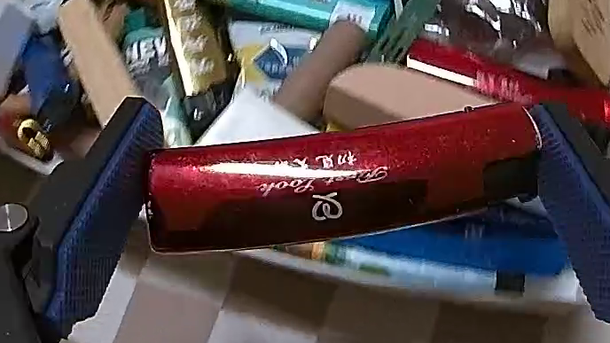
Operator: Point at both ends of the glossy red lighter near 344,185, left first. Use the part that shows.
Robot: 146,211 and 539,140
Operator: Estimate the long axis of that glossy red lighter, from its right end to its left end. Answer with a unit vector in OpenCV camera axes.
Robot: x=-0.98, y=0.16, z=-0.06
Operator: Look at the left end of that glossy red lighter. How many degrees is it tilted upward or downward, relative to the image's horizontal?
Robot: 10 degrees downward.
